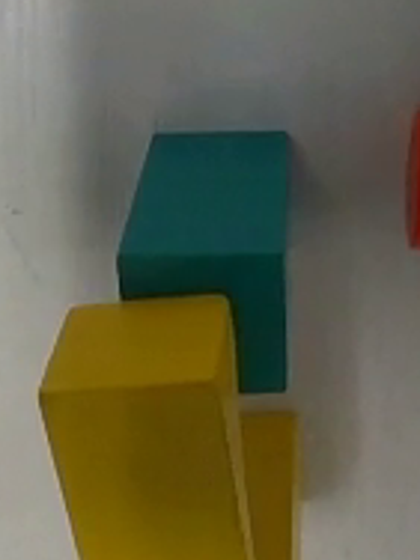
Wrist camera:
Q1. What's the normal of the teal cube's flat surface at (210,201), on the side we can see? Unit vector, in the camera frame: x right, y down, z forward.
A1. x=-0.03, y=-0.88, z=-0.47

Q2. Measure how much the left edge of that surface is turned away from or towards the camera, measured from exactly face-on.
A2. away by 4°

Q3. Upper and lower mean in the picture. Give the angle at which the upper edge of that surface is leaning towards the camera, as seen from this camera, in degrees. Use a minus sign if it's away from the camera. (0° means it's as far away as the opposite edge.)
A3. -66

